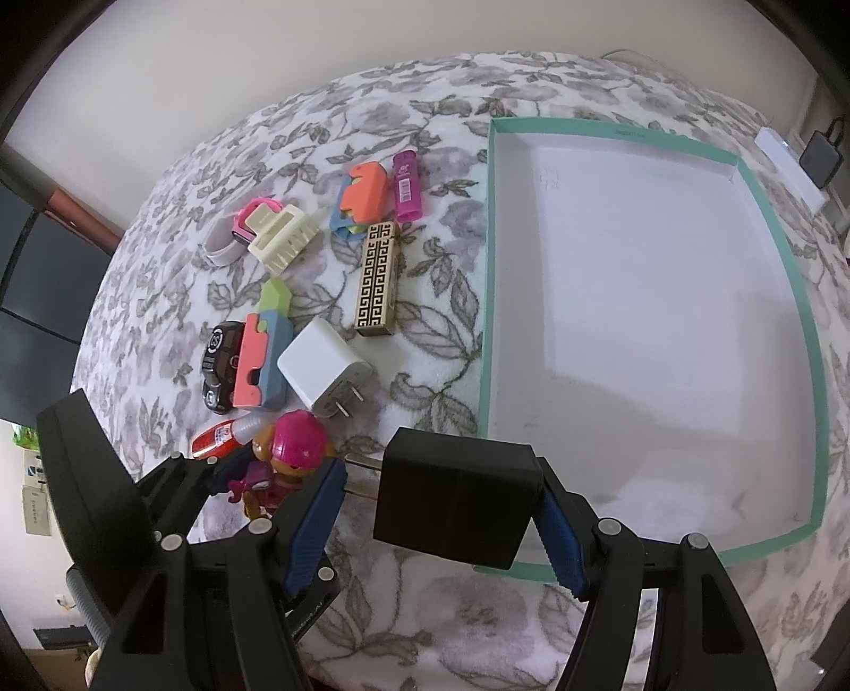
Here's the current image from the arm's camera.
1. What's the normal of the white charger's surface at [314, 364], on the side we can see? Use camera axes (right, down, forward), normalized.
x=-0.25, y=-0.32, z=-0.91
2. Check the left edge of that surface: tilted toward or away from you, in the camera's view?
Away
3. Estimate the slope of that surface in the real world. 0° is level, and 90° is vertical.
1°
